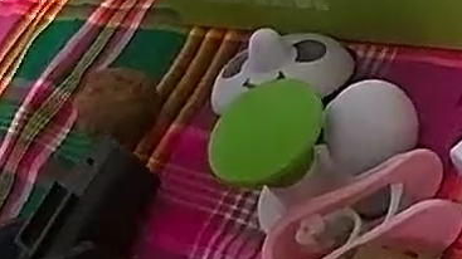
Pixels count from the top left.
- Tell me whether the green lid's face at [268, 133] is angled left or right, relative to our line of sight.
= Left.
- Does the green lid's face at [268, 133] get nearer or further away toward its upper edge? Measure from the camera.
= Further away.
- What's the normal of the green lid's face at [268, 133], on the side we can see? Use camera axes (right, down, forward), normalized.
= [-0.49, -0.62, -0.61]
